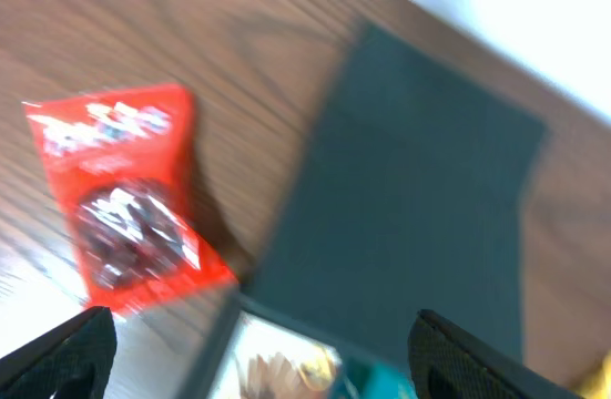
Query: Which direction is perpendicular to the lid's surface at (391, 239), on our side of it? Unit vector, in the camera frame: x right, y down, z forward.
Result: [0.39, -0.41, -0.82]
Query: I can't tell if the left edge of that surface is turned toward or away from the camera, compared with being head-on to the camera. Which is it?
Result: Toward the camera.
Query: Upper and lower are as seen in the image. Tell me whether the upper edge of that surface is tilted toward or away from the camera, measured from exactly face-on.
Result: Away from the camera.
